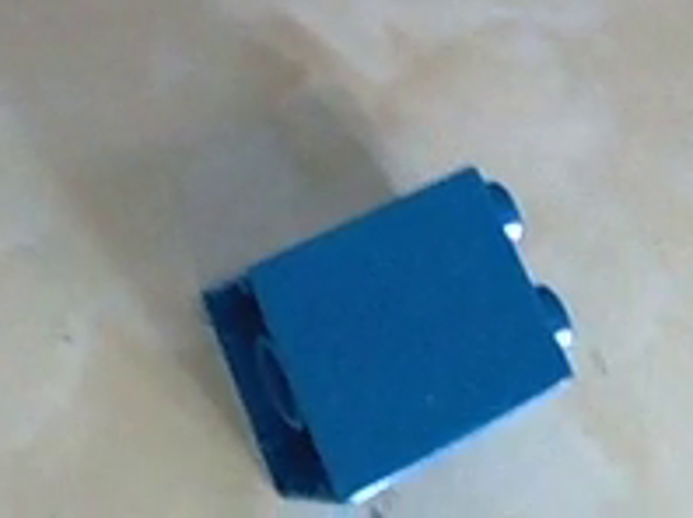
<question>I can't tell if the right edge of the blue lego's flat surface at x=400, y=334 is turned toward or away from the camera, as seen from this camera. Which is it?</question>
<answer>Away.</answer>
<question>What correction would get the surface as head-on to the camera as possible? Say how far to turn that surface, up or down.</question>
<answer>Turn it down by 6 degrees.</answer>
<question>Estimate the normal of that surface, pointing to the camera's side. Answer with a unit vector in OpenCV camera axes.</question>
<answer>x=0.26, y=-0.15, z=-0.95</answer>
